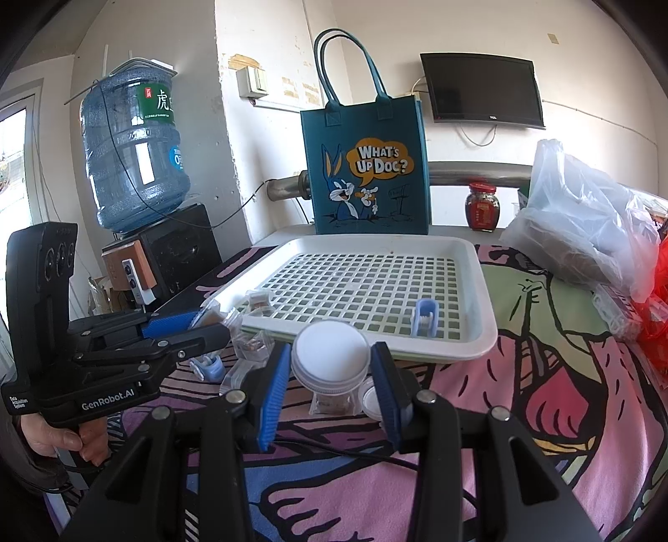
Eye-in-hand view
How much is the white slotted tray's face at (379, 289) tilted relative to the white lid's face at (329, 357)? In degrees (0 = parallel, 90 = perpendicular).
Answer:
26°
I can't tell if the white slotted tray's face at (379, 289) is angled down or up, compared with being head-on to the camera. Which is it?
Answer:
up
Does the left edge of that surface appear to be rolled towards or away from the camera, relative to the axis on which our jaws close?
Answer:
away
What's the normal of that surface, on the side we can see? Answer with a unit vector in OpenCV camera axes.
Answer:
[-0.15, -0.89, -0.43]
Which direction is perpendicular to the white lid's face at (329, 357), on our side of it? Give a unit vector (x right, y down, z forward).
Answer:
[-0.01, -0.64, -0.76]
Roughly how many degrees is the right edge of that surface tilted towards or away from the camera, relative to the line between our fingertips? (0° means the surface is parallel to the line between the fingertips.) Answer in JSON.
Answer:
{"direction": "towards", "degrees": 1}
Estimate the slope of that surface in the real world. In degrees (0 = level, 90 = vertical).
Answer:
25°
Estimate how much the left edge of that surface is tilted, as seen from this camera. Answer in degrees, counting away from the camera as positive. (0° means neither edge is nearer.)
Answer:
1
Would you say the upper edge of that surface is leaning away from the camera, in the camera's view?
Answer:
yes
